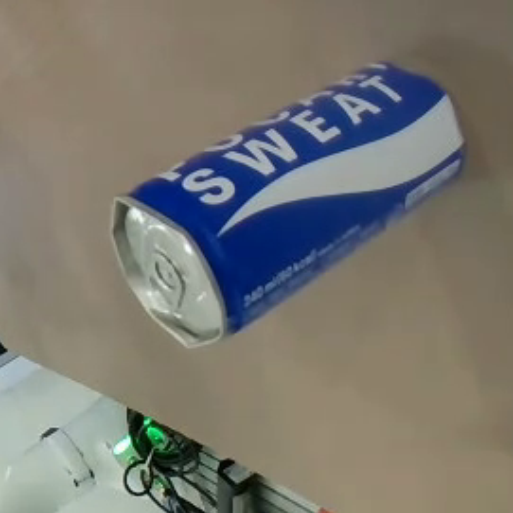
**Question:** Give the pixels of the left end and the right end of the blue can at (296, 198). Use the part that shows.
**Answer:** (141, 302) and (449, 98)

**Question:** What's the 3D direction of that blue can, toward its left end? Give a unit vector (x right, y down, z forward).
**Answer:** (-0.70, 0.49, -0.52)

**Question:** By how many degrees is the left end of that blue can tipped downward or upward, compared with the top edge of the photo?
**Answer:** downward by 34°

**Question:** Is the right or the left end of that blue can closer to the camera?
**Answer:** the left end

